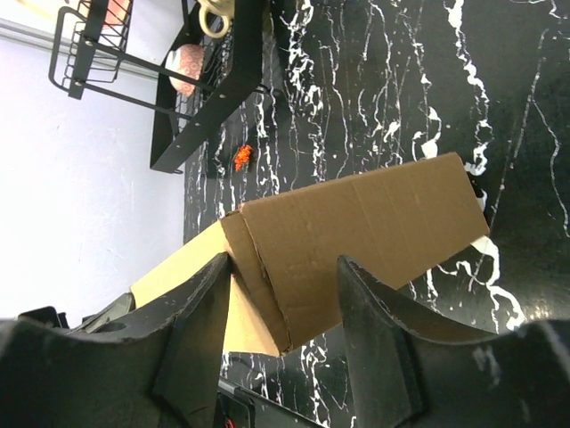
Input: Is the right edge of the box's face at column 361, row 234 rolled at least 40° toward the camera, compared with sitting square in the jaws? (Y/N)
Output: N
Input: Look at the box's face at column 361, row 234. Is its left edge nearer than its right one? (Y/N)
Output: Y
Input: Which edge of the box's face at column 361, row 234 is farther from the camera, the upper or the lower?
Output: upper
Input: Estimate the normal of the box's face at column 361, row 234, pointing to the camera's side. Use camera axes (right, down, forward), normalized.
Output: x=0.52, y=-0.25, z=-0.82
